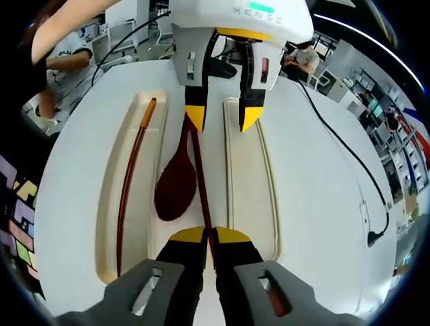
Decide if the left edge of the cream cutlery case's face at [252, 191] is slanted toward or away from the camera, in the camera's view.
Toward the camera.
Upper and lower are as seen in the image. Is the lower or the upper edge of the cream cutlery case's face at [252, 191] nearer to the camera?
The lower edge.
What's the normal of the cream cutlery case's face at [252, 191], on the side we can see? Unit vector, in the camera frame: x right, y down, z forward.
(0.18, -0.51, -0.84)
